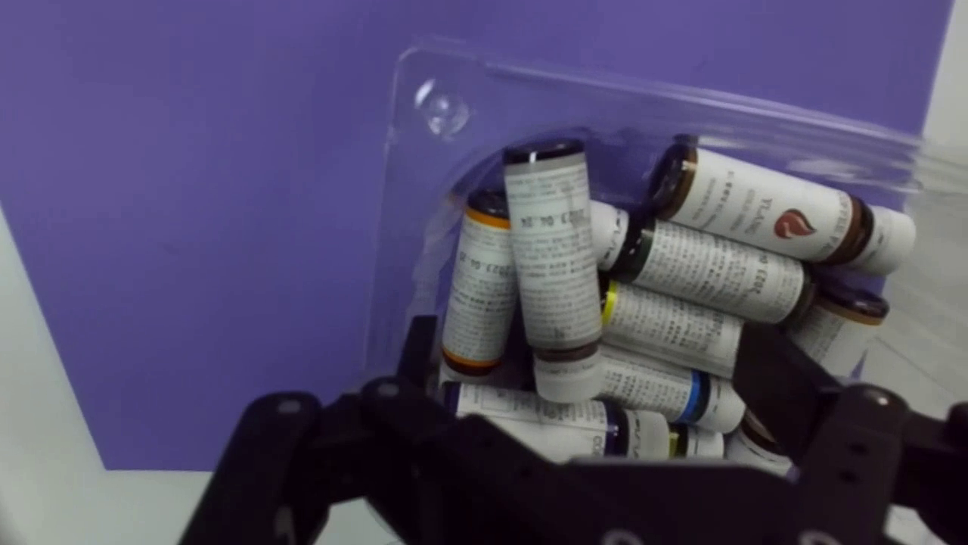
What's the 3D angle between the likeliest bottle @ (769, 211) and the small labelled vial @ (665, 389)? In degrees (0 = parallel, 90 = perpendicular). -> 2°
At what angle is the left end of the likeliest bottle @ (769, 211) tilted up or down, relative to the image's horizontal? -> Up by 17°
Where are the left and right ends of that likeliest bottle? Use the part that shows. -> (651, 174) and (908, 254)
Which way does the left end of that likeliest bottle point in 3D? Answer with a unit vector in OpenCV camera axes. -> x=-0.96, y=-0.28, z=-0.05
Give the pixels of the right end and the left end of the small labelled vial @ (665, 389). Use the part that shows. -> (744, 413) and (593, 368)
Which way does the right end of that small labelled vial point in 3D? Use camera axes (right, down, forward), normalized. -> x=0.95, y=0.29, z=0.07
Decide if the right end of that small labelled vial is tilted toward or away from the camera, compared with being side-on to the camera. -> Away
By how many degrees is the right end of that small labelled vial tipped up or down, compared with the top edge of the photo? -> Down by 16°
